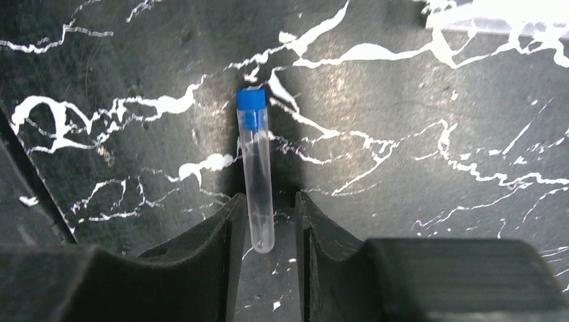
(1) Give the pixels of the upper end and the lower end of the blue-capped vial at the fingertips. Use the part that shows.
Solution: (x=250, y=89) and (x=264, y=253)
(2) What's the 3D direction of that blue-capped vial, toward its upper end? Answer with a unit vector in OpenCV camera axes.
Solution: (-0.04, -0.92, -0.38)
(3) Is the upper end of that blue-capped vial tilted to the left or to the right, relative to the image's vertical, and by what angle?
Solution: Left by 5°
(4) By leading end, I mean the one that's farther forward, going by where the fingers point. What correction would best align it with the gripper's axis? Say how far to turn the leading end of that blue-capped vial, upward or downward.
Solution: Turn it down by 63°
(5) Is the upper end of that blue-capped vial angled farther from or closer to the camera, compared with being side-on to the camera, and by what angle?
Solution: Closer by 26°
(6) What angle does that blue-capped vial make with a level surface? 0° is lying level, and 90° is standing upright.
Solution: 3°
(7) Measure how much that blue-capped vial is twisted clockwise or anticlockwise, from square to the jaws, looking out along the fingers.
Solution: Anticlockwise by 3°
